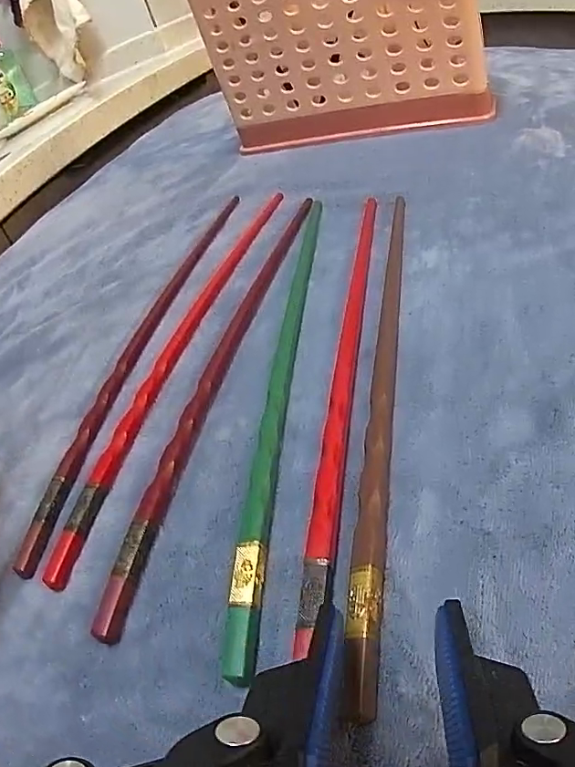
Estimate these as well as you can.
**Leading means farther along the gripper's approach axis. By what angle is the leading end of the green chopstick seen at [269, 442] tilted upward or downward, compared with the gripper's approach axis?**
39° up

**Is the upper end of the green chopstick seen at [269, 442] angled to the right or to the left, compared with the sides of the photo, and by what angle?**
10° right

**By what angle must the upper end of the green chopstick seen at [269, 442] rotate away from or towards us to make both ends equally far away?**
turn it 49° towards us

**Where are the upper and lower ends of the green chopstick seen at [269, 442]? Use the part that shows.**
[319, 201] and [236, 685]

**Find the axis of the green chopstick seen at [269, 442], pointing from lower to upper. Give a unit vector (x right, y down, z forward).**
[0.12, -0.69, 0.71]

